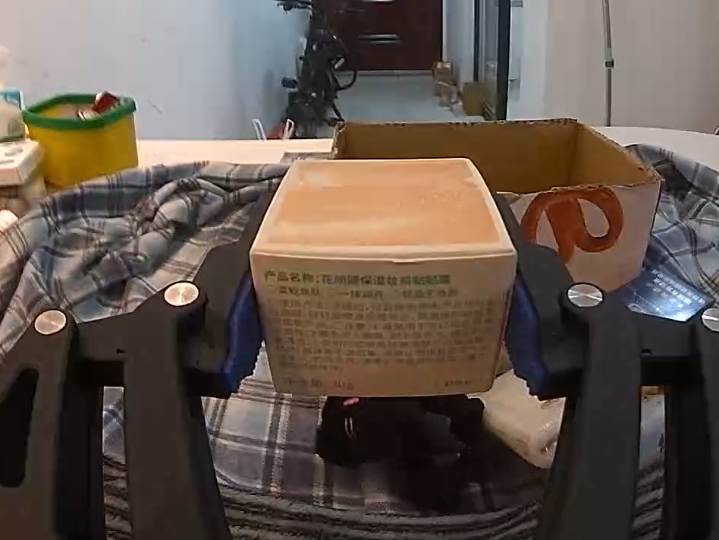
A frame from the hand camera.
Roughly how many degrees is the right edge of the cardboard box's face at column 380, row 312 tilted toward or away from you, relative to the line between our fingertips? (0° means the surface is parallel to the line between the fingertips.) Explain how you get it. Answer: Normal (right, down, forward): (-0.02, 0.54, -0.84)
Line between the fingertips: (1.00, 0.01, -0.03)
Result: Away by 1°
